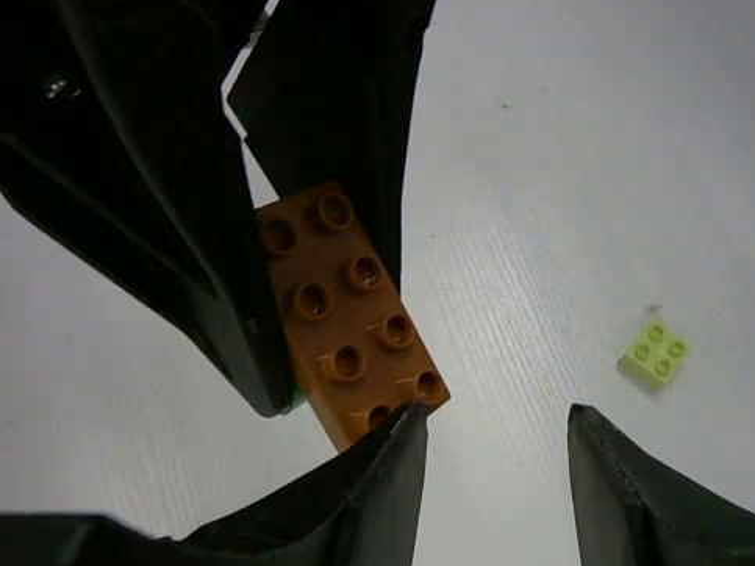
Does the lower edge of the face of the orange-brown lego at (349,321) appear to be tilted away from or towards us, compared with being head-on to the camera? Towards
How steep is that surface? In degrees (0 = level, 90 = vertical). 31°
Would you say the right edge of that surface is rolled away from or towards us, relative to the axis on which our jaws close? Away
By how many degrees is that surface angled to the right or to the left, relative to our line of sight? 22° right
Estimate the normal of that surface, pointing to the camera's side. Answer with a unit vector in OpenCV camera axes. (0.41, -0.19, -0.89)
